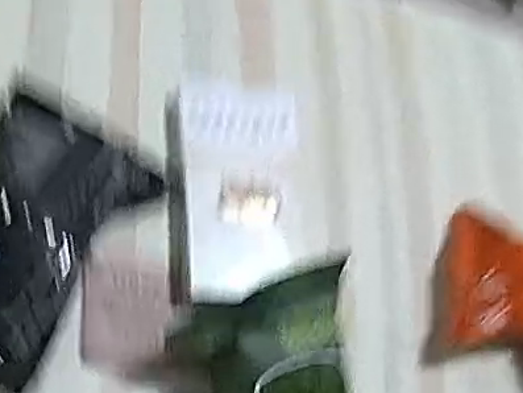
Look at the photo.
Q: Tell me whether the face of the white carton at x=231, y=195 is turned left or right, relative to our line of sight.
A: Right
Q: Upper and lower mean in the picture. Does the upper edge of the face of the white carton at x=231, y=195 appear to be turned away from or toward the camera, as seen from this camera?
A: Away
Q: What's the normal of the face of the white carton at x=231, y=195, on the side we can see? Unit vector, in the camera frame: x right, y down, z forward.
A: [0.35, -0.41, -0.84]
